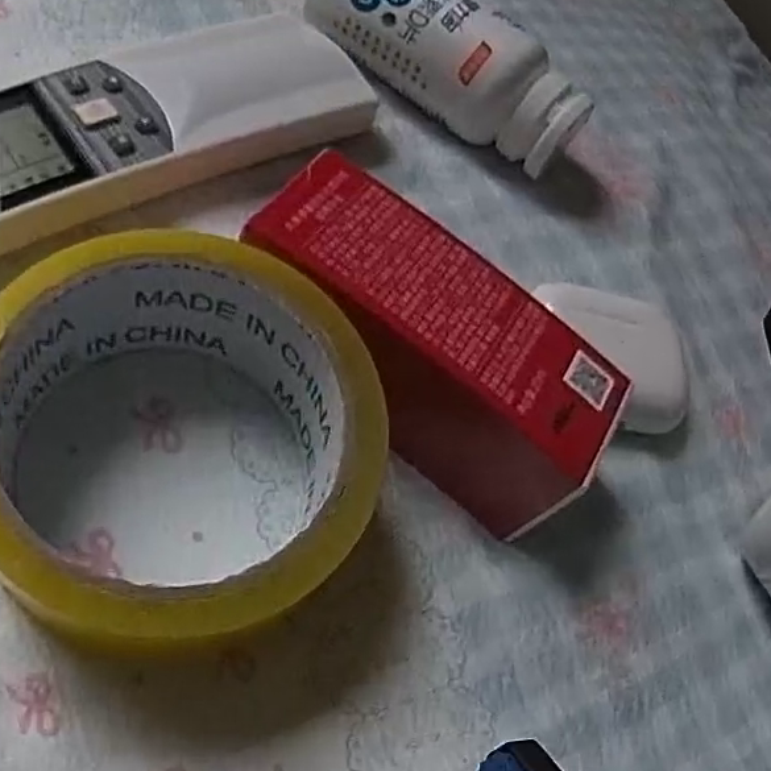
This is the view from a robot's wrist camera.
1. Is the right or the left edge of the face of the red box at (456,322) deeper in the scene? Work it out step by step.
Normal (right, down, forward): [0.33, -0.48, -0.81]
Result: The right edge.
